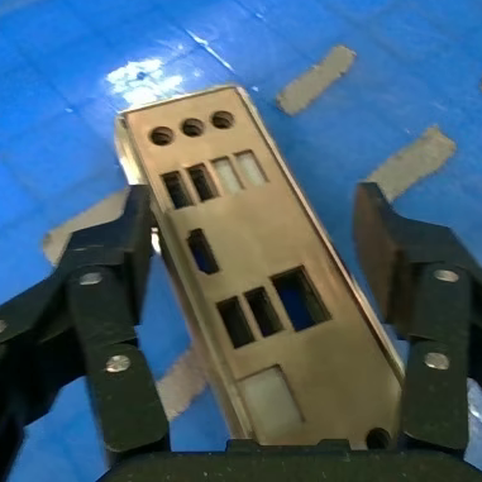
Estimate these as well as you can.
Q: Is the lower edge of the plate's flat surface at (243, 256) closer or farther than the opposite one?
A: closer
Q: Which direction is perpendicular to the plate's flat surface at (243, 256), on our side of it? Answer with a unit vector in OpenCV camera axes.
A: x=0.09, y=-0.49, z=-0.87
